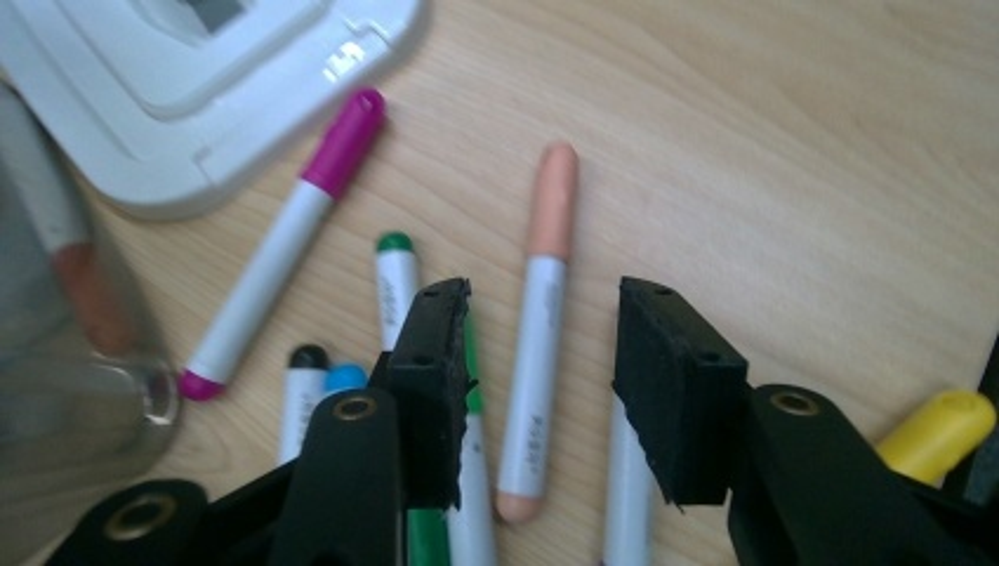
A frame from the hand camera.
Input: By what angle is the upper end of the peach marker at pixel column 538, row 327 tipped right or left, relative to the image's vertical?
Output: 6 deg right
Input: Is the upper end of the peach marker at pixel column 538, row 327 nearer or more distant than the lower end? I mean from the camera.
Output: more distant
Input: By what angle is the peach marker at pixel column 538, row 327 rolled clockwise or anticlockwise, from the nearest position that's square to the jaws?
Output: 8 deg clockwise
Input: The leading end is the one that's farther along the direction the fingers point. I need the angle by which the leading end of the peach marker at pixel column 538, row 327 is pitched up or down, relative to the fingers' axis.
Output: 59 deg up
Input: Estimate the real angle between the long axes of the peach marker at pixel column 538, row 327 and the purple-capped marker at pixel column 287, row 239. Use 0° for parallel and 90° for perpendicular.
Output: 20 deg
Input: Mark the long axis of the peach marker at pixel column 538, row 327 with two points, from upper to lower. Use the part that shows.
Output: column 559, row 142 and column 516, row 523
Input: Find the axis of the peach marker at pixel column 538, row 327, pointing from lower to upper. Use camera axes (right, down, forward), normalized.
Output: [0.13, -0.97, 0.22]
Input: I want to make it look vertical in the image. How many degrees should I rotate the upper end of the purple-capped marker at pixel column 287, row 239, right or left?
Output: turn it 32 deg left
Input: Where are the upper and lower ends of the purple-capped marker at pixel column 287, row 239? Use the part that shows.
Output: column 377, row 92 and column 190, row 398
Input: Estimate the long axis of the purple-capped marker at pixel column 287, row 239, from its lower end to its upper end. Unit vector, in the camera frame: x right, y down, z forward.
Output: [0.46, -0.87, 0.17]
